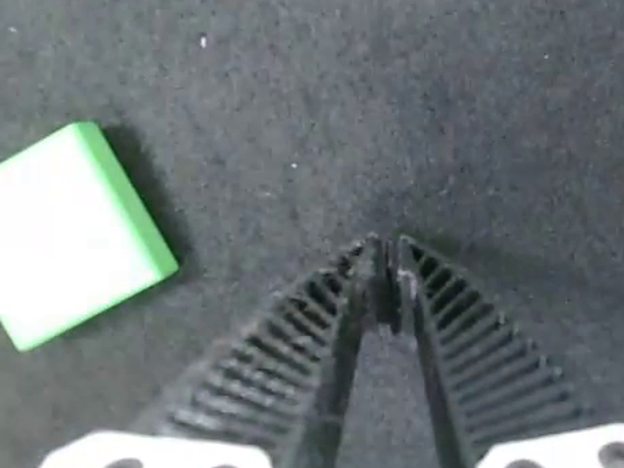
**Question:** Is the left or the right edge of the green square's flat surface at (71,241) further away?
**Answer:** left

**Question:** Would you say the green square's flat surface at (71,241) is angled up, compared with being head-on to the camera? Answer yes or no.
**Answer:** no

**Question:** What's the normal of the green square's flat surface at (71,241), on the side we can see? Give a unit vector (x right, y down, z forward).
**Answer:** x=-0.23, y=0.19, z=-0.95

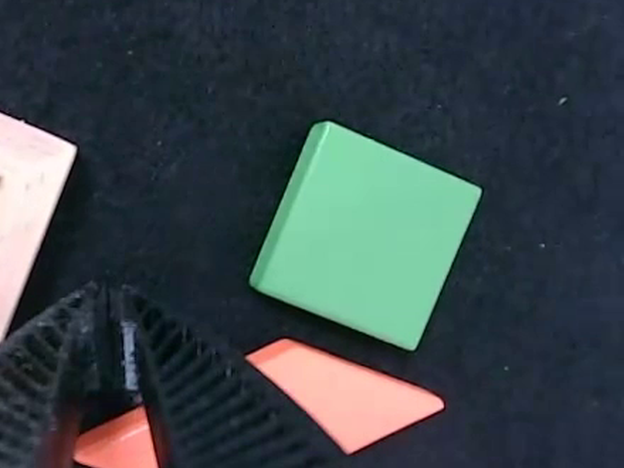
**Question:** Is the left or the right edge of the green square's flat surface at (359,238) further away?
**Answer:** right

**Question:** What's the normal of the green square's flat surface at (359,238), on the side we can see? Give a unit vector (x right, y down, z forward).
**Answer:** x=0.35, y=0.10, z=-0.93

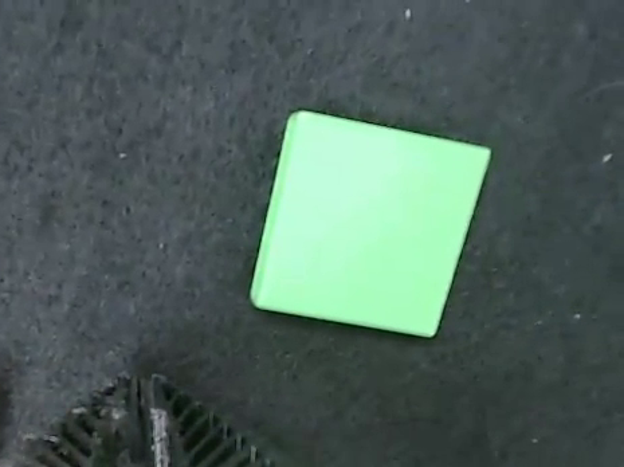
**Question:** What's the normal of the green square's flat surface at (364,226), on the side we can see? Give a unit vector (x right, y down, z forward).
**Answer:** x=0.23, y=0.11, z=-0.97

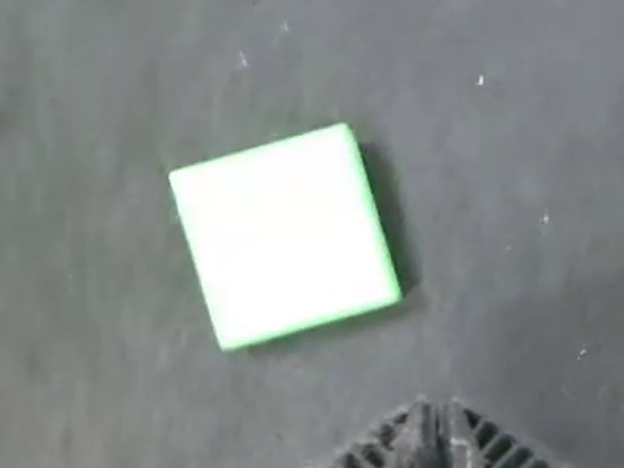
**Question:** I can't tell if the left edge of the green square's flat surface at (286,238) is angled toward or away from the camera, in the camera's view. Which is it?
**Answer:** away

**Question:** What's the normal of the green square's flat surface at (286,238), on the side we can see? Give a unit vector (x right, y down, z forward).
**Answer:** x=-0.26, y=-0.13, z=-0.96

